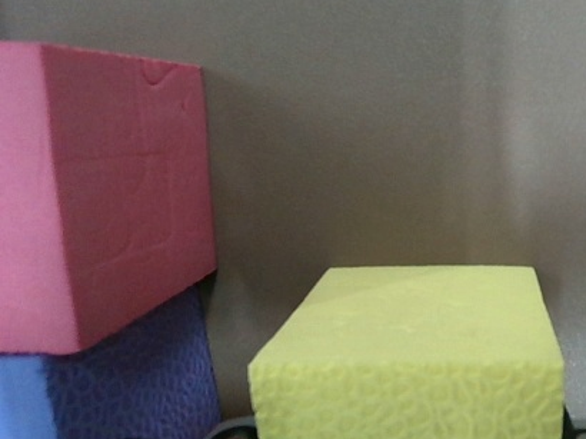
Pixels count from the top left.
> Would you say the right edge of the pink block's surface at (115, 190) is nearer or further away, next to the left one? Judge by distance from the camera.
Further away
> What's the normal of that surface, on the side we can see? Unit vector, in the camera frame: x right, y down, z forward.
[0.94, -0.01, -0.34]
